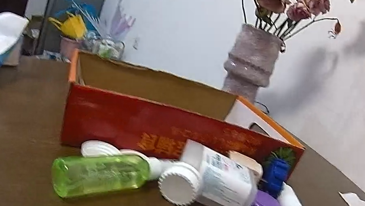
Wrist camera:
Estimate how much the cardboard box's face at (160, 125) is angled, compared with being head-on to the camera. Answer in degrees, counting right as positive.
15

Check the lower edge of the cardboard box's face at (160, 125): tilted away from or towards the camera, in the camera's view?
Away from the camera

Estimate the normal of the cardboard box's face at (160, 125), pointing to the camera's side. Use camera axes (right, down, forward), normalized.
[0.29, 0.36, -0.89]

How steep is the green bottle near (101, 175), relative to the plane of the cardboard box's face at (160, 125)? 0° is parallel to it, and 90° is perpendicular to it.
25 degrees

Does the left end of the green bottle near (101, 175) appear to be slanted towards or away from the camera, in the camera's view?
Towards the camera

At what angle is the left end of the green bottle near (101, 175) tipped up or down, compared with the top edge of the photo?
Down by 6 degrees

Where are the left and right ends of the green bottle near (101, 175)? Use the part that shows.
(52, 180) and (150, 170)

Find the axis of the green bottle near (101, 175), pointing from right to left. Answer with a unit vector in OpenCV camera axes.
[-0.67, -0.08, -0.74]

